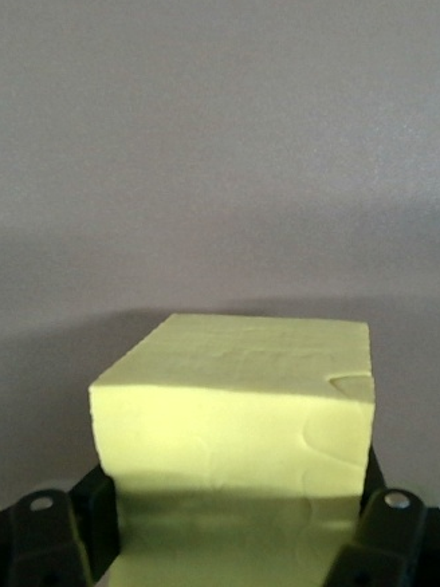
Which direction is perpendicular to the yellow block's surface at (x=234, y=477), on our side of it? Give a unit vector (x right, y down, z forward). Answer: [-0.25, 0.28, -0.93]
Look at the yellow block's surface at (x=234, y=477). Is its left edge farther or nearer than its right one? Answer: Farther
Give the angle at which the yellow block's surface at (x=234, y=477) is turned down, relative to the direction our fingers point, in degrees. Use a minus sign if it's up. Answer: 9
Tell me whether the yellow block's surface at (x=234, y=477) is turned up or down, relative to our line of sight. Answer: Down
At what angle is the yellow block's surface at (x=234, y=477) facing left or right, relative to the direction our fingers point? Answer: Left by 8 degrees
